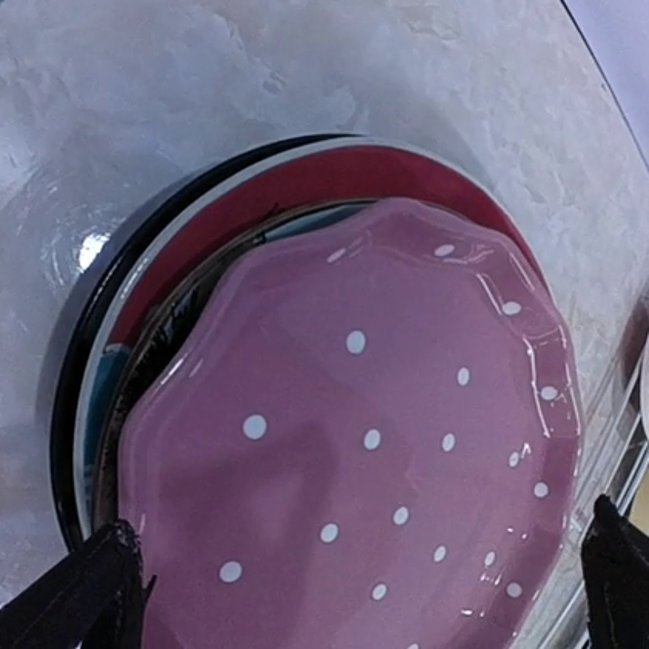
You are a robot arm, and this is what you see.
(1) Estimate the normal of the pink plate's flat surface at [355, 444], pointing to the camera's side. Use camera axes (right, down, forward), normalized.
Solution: [0.53, 0.08, -0.84]
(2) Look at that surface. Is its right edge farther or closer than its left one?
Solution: farther
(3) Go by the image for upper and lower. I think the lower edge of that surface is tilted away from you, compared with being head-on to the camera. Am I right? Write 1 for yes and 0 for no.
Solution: 1
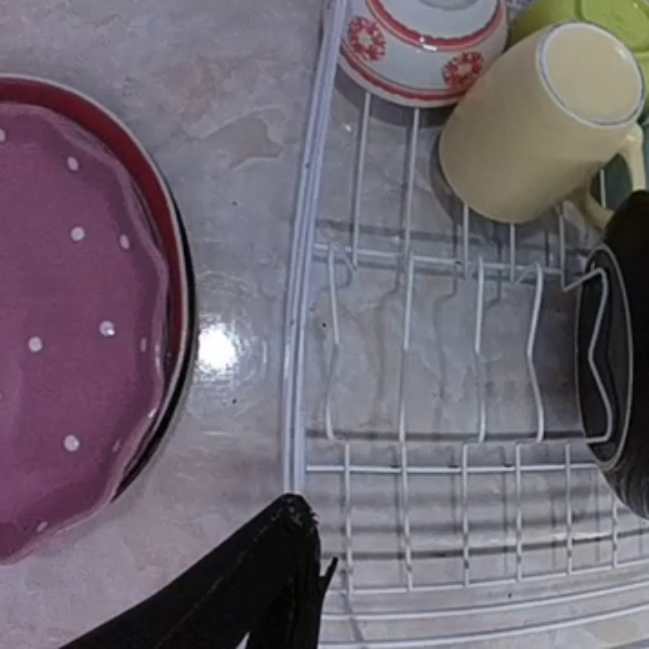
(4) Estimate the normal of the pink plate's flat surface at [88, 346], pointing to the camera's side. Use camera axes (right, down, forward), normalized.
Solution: [0.11, -0.17, -0.98]
